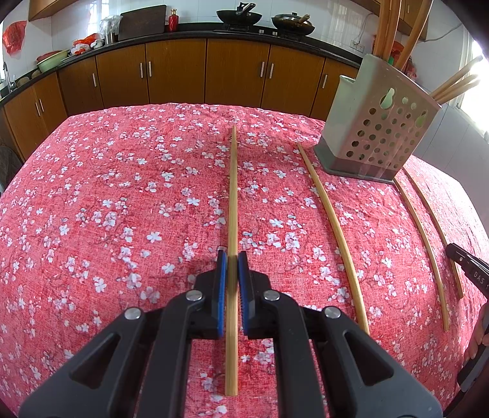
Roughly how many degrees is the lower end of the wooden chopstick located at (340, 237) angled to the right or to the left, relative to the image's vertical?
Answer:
19 deg to the right.
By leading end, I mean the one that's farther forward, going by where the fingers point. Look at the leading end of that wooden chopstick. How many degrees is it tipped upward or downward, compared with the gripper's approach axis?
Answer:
36 deg upward.
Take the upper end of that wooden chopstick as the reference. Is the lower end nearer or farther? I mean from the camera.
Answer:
Nearer.
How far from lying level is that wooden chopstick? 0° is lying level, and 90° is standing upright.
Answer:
1 deg.
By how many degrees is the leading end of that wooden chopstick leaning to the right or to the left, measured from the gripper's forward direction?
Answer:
3 deg to the left.
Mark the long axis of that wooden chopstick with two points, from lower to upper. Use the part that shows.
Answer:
(365, 336) and (297, 144)
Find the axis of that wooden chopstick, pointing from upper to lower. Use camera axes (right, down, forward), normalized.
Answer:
x=0.09, y=0.78, z=-0.62
